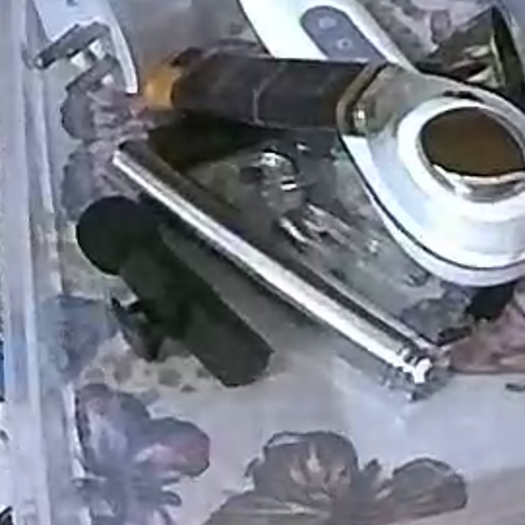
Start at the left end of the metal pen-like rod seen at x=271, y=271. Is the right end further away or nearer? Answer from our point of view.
nearer
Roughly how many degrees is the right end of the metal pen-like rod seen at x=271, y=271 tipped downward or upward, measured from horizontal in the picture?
down by 35 degrees
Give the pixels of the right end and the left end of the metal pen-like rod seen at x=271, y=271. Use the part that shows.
x=439, y=379 and x=111, y=152
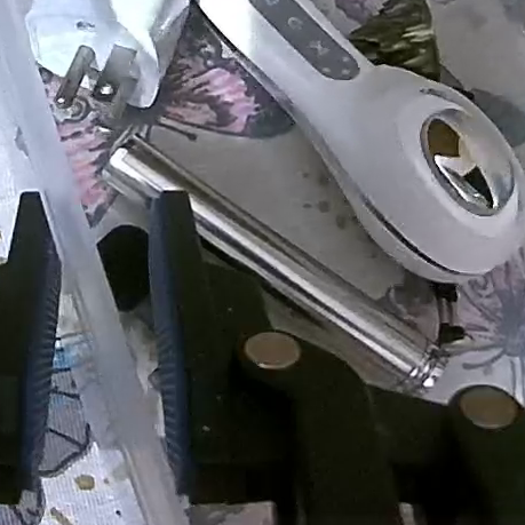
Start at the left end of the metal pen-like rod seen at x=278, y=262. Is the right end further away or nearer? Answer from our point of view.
further away
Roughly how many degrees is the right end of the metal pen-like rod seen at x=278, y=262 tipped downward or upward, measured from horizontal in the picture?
down by 36 degrees
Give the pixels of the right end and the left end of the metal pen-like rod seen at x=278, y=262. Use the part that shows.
x=437, y=374 and x=120, y=144
